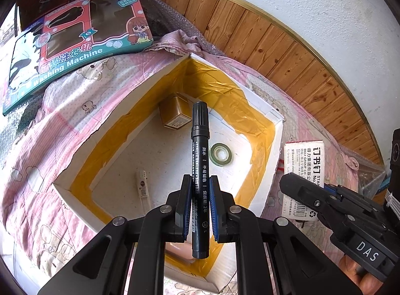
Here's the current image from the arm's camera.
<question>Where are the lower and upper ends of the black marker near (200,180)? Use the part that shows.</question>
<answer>(201,258) and (199,101)</answer>
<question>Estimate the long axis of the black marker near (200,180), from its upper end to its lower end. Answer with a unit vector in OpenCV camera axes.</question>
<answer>(0.01, 0.96, -0.26)</answer>
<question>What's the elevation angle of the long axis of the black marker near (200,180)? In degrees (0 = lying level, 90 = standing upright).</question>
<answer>8°</answer>
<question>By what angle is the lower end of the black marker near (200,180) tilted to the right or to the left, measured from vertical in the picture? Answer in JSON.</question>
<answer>{"direction": "right", "degrees": 1}</answer>
